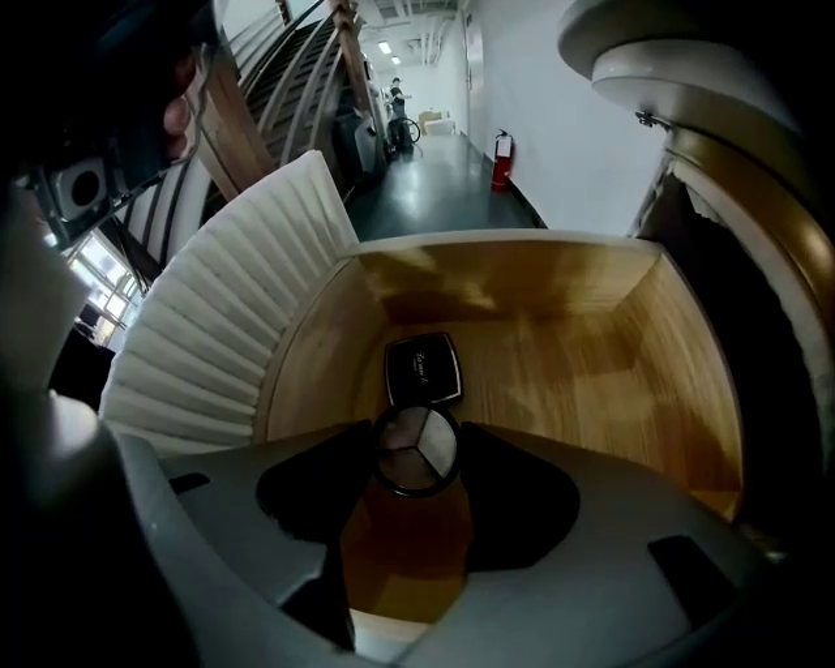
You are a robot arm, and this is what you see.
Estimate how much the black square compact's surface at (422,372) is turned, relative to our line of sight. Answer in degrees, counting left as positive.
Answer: 6
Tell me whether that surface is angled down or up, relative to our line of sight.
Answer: Up
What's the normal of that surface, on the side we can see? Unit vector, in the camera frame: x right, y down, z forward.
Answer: (-0.13, -0.38, -0.91)
